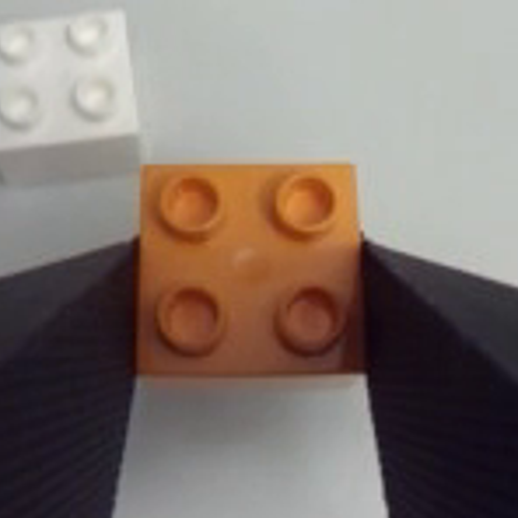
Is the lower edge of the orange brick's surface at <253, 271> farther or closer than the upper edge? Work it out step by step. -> Normal (right, down, forward): x=0.03, y=-0.19, z=-0.98
Result: closer
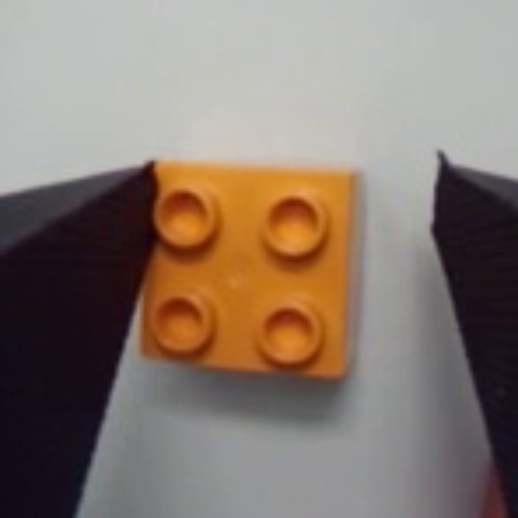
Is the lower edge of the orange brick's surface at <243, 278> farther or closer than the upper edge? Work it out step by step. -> Normal (right, down, forward): x=-0.10, y=0.12, z=-0.99
Result: farther
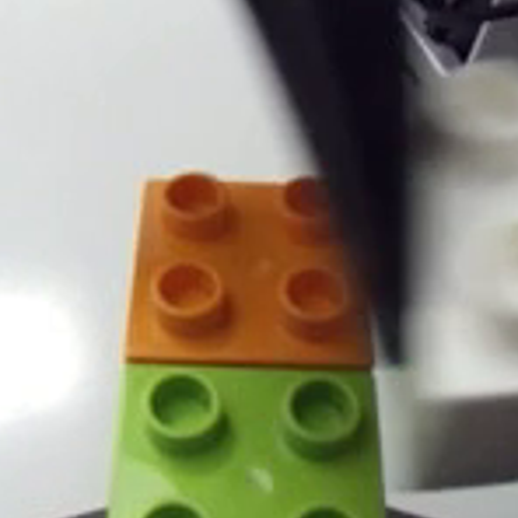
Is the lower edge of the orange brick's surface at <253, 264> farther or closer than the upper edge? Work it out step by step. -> Normal (right, down, forward): x=-0.01, y=-0.56, z=-0.83
Result: closer
